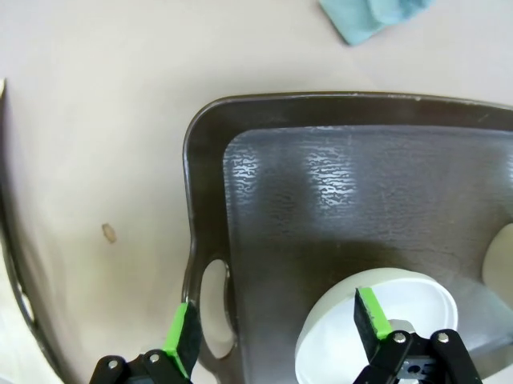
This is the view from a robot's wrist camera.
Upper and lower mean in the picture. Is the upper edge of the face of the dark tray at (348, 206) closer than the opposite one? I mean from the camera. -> yep
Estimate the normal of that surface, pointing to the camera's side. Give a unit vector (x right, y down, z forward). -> [-0.01, 0.19, -0.98]
